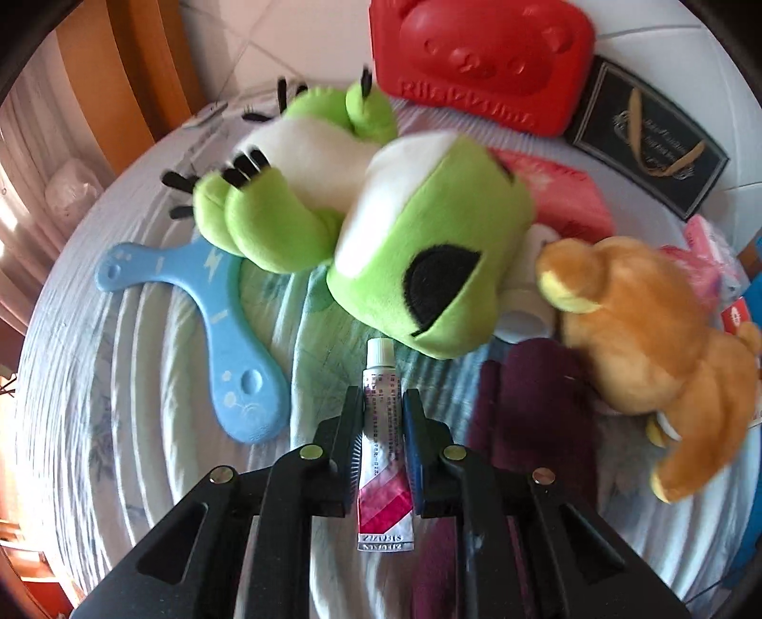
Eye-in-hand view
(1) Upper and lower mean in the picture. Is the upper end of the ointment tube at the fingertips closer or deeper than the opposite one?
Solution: Deeper
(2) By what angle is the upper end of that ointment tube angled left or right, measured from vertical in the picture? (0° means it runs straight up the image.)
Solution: Left by 1 deg
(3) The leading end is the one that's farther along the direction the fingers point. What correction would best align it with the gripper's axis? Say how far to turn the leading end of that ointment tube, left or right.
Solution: Turn it right by 1 deg
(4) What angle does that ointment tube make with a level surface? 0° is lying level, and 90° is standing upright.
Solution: 15 deg
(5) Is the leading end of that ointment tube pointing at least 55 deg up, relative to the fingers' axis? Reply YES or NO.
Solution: NO
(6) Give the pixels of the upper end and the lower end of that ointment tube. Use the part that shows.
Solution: (380, 338) and (384, 552)
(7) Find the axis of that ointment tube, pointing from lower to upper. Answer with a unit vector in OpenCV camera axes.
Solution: x=-0.02, y=-0.71, z=0.70
